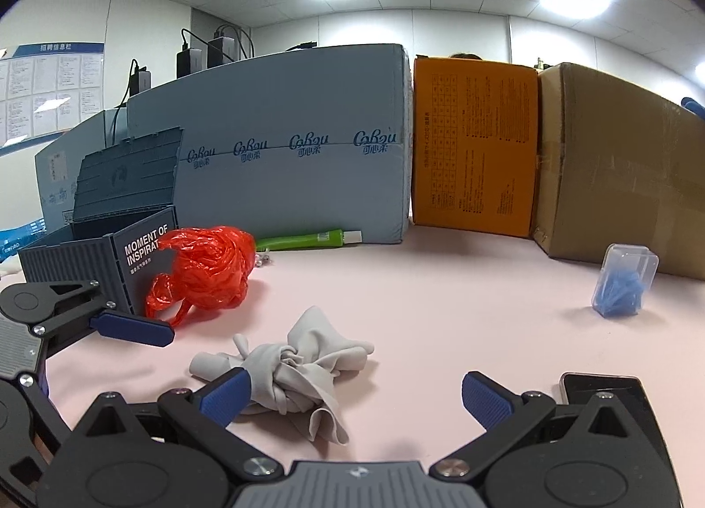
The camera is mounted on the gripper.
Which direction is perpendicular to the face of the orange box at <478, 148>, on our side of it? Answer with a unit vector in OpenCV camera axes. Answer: (-0.33, 0.31, -0.89)
